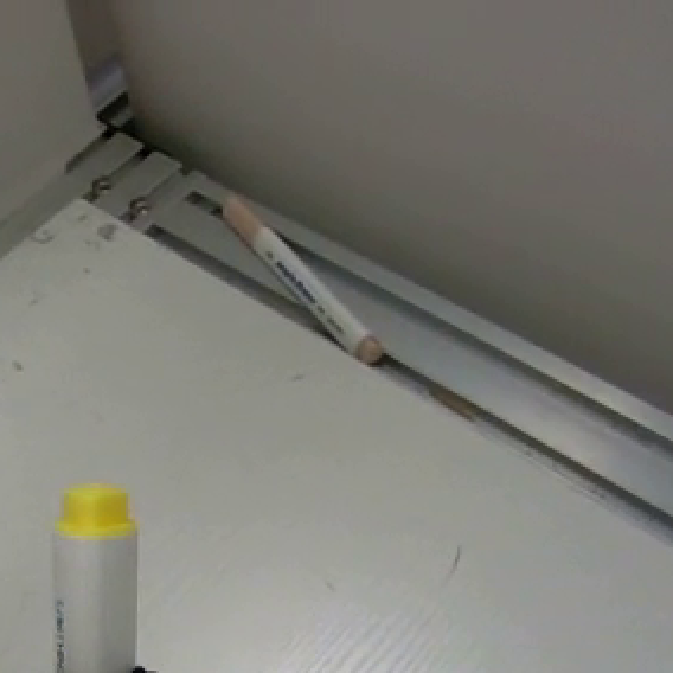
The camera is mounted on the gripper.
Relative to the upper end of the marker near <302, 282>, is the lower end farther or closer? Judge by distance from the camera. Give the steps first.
Ends: lower <376, 362>; upper <225, 201>
Axis, upper to lower (right, down, forward): [0.57, 0.61, -0.55]
Result: Closer
